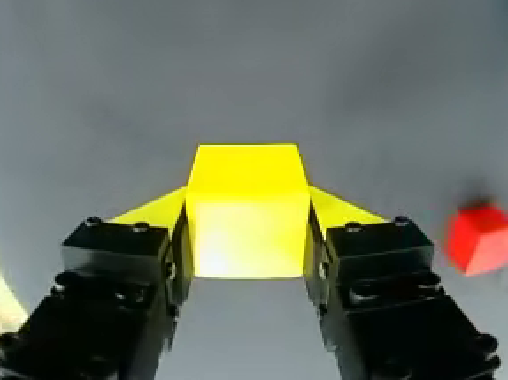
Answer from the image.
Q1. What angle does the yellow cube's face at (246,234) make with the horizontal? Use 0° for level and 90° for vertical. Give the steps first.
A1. Normal (right, down, forward): (0.02, 0.49, -0.87)
Up: (0.05, 0.49, -0.87)
Result: 2°

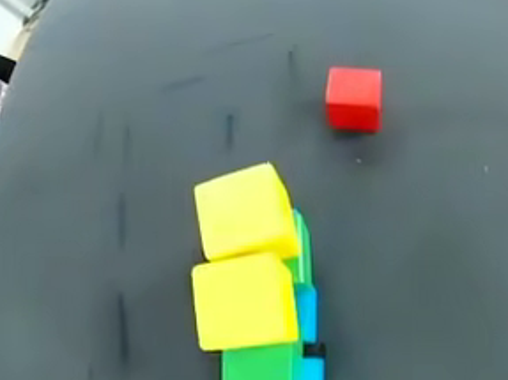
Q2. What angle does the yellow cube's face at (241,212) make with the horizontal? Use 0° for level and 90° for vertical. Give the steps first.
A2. Normal (right, down, forward): (-0.25, -0.41, -0.88)
Up: (-0.28, -0.39, -0.88)
Result: 2°

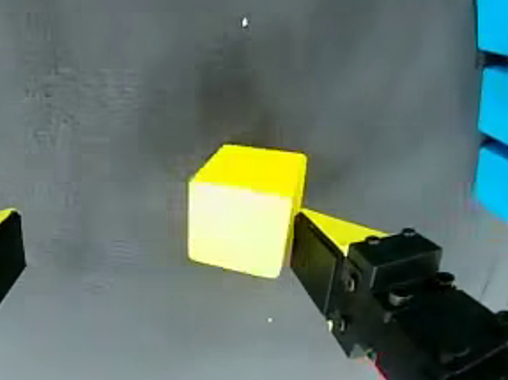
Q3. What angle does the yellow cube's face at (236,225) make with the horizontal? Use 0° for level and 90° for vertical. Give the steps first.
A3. Normal (right, down, forward): (-0.16, 0.41, -0.90)
Up: (0.22, 0.46, -0.86)
Result: 22°

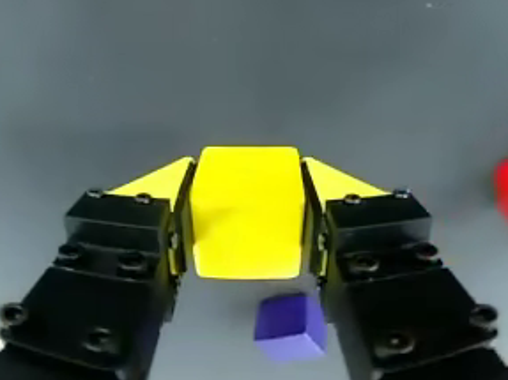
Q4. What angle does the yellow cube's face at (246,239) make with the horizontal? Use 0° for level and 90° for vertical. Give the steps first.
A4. Normal (right, down, forward): (-0.06, 0.54, -0.84)
Up: (-0.11, 0.58, -0.81)
Result: 4°

